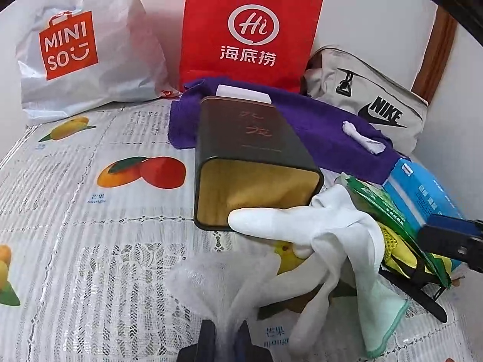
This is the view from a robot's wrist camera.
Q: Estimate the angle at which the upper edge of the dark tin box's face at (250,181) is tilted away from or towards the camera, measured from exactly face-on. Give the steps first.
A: Normal (right, down, forward): (0.11, 0.62, -0.78)
Result: towards by 39°
